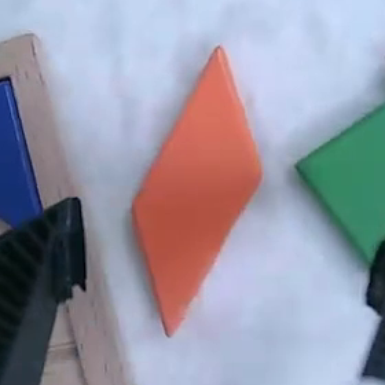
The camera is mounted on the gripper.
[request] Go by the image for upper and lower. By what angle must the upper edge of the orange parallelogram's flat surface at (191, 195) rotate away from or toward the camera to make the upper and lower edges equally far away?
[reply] Turn it away from the camera by 4°.
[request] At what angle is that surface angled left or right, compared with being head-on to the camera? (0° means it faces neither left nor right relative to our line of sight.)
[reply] Left by 7°.
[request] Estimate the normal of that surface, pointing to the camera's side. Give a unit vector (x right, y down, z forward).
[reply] (-0.13, 0.06, -0.99)
